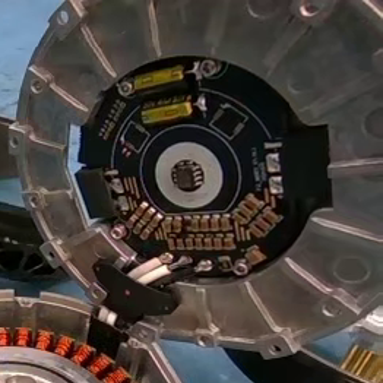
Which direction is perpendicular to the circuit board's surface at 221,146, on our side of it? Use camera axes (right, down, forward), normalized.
[-0.41, 0.37, -0.83]
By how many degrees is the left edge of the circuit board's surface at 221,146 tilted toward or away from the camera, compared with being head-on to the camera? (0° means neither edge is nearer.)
24 degrees away
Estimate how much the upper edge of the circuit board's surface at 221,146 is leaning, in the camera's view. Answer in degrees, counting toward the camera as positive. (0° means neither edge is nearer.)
20
